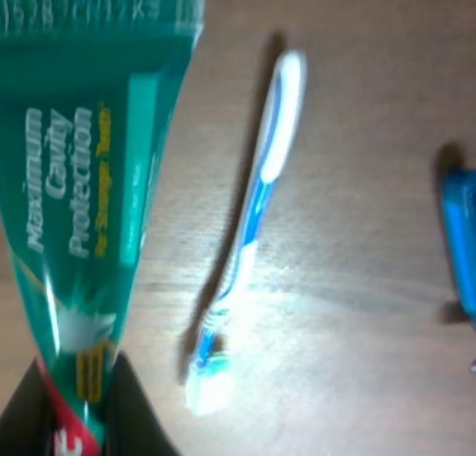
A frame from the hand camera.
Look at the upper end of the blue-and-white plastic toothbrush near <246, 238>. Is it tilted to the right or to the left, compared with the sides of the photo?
right
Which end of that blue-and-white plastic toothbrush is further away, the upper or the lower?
lower
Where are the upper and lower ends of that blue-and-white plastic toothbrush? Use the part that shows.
<301, 51> and <193, 412>
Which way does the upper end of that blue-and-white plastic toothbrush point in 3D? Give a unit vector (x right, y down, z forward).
[0.23, -0.86, -0.45]
